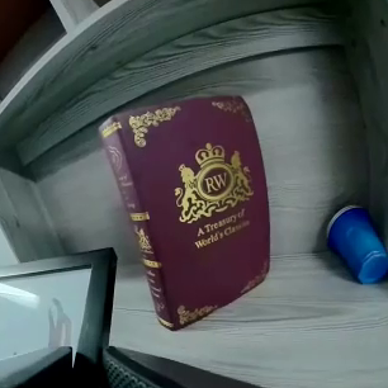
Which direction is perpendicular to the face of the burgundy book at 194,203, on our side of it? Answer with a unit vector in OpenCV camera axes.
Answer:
x=0.59, y=0.01, z=-0.81
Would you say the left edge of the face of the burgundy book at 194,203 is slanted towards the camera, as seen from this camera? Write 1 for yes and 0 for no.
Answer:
1
